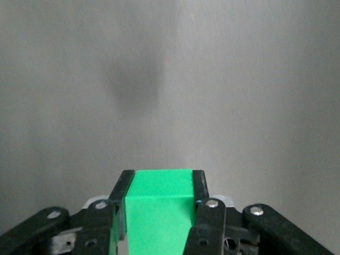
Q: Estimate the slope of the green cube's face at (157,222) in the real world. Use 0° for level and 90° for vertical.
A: 6°.
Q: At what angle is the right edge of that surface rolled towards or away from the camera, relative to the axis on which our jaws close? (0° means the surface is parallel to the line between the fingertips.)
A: Away by 4°.
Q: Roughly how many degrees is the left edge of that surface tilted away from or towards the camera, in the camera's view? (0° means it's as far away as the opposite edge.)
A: 0°.
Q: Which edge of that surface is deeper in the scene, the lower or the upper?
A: Lower.
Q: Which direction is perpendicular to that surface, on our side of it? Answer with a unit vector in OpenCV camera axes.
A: x=0.03, y=0.19, z=-0.98
